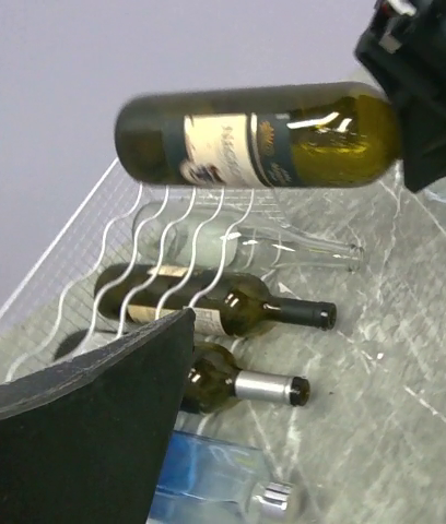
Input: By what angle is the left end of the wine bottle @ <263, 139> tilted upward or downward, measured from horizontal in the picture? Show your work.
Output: Ends: left <116, 150>; right <399, 129>
Result: Down by 4°.
